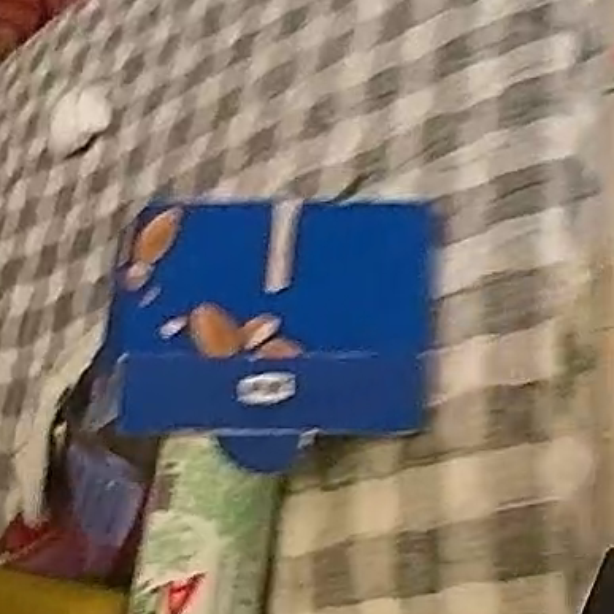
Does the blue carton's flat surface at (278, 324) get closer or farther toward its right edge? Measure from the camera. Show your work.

Normal (right, down, forward): x=-0.20, y=-0.44, z=-0.88
Result: Closer

